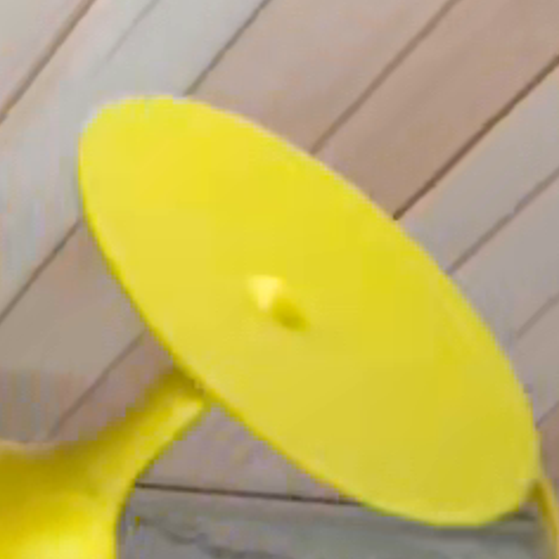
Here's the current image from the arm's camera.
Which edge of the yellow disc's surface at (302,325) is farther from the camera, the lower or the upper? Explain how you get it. Normal (right, down, forward): (0.65, -0.60, -0.46)
Result: The upper edge
